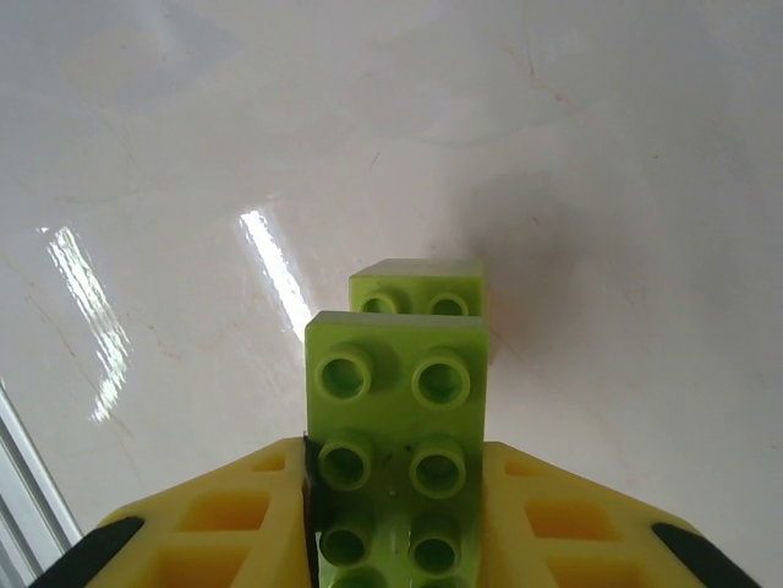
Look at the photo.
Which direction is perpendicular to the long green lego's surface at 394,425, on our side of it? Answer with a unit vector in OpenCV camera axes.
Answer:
(-0.09, 0.14, -0.99)
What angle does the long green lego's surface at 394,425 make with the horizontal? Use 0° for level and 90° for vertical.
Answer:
9 degrees
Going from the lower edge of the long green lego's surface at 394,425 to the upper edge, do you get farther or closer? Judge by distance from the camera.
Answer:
closer
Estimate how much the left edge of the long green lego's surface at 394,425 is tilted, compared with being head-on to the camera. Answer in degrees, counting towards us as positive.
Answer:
-5
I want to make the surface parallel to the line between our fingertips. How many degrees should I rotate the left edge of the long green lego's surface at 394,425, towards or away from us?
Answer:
turn it towards us by 5 degrees
